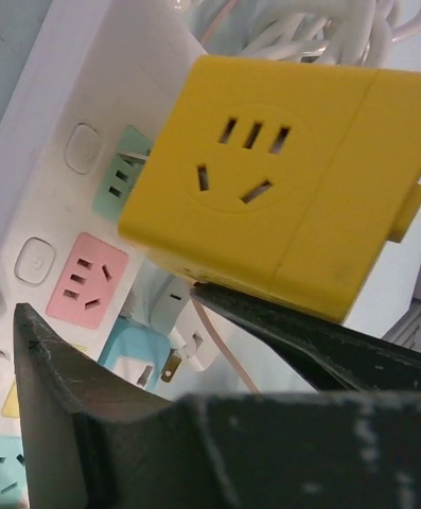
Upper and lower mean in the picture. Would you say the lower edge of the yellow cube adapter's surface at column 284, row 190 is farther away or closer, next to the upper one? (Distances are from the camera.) Closer
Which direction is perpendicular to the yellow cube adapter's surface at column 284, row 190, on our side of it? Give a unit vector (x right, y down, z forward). [-0.16, -0.23, -0.96]
